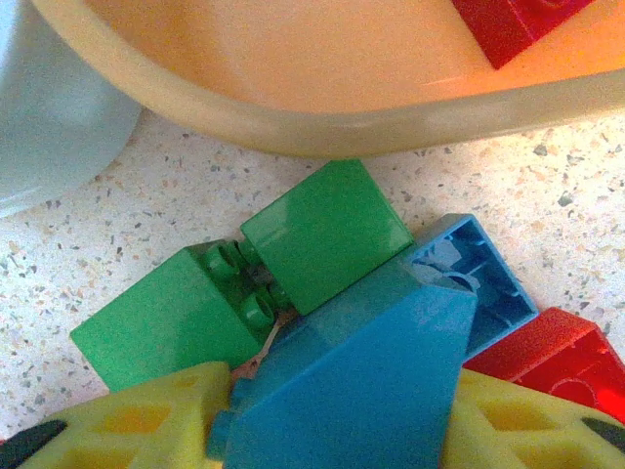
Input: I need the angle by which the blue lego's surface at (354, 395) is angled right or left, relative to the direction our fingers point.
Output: 2 degrees left
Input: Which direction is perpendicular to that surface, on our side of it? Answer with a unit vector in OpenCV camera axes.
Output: (-0.04, -0.05, -1.00)
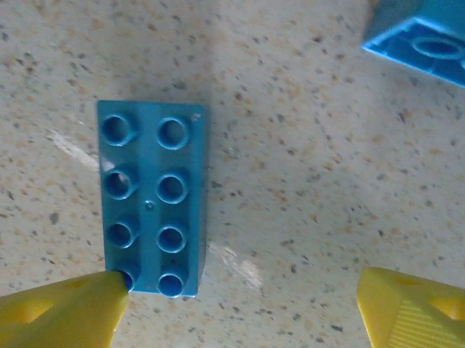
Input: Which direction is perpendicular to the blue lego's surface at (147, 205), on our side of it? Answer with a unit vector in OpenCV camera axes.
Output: (-0.01, 0.21, -0.98)
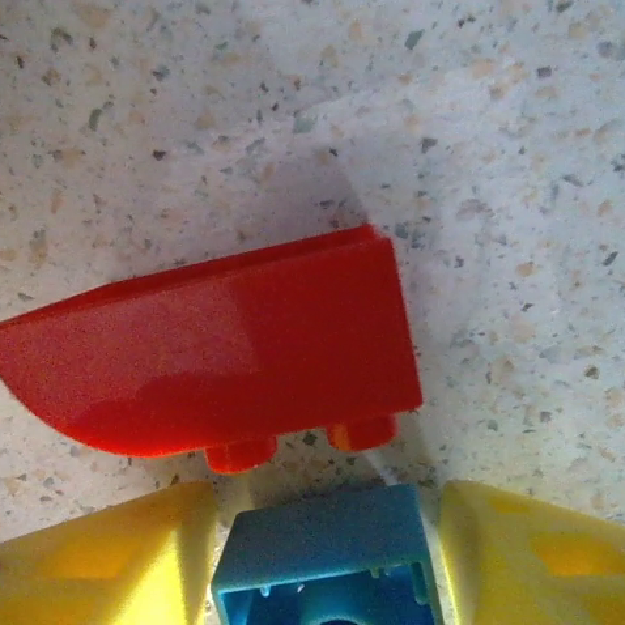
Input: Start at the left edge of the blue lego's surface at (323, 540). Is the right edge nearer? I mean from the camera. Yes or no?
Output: yes
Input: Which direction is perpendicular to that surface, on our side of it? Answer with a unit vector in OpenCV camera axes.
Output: (-0.22, -0.97, -0.13)
